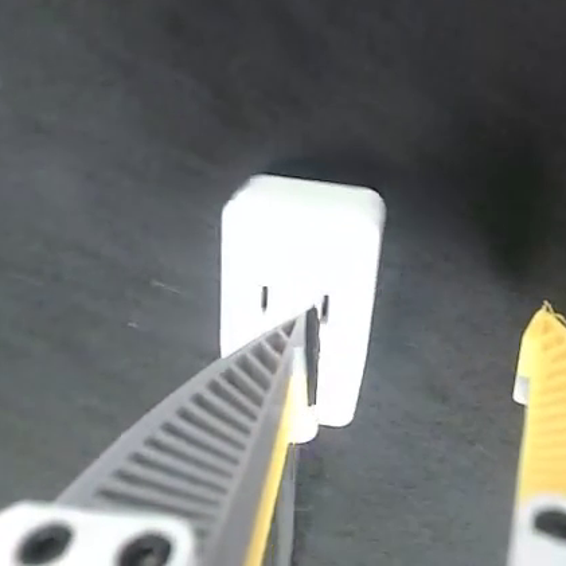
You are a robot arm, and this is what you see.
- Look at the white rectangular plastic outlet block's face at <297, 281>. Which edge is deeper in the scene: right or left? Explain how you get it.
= Normal (right, down, forward): x=-0.21, y=0.35, z=-0.91
Result: Left.
